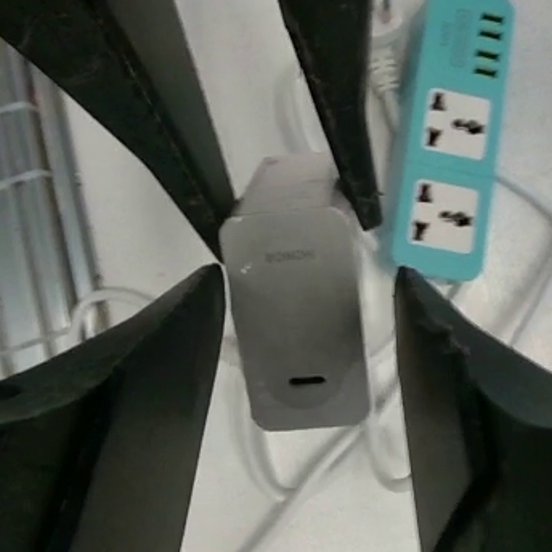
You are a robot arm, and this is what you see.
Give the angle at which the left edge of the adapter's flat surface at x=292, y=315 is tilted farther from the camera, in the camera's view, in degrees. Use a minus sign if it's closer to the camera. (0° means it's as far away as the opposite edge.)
6
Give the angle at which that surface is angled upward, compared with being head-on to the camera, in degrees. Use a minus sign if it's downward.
-28
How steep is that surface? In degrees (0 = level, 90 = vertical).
24°
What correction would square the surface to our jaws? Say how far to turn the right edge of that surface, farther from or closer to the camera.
Turn it farther from the camera by 2°
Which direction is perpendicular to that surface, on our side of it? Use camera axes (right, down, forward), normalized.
x=-0.12, y=0.41, z=-0.90
